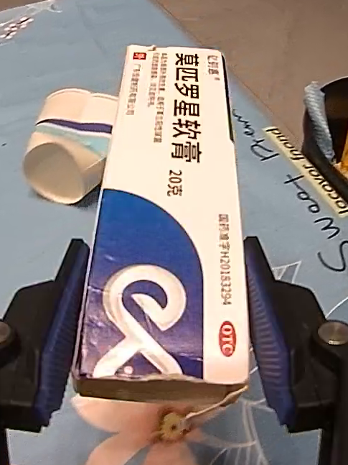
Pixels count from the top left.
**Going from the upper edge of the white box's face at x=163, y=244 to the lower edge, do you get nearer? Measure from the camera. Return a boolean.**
True

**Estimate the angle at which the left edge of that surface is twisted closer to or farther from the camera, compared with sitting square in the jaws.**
Closer to the camera by 2 degrees.

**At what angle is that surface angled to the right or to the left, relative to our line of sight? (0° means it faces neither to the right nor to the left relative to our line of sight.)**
To the right by 4 degrees.

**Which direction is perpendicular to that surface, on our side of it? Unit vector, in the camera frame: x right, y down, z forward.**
x=0.07, y=-0.56, z=-0.83

